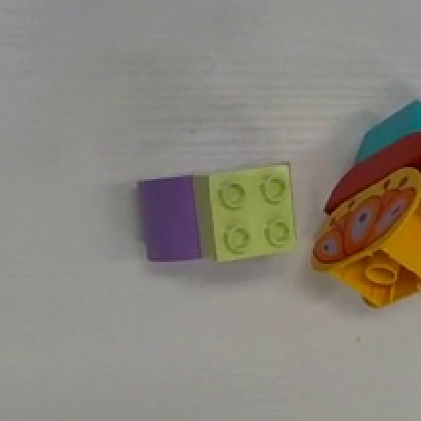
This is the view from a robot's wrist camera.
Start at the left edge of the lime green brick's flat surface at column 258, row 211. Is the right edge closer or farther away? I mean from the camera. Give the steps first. Normal (right, down, forward): [0.34, 0.02, -0.94]
Result: farther away
